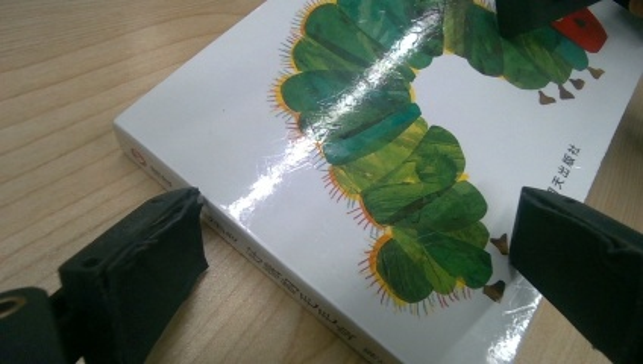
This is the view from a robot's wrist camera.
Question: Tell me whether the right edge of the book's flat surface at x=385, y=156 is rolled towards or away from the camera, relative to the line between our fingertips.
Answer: Away

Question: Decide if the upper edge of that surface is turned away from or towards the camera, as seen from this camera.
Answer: Away

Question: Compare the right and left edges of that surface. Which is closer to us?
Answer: Left

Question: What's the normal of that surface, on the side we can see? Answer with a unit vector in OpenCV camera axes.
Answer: (0.19, -0.37, -0.91)

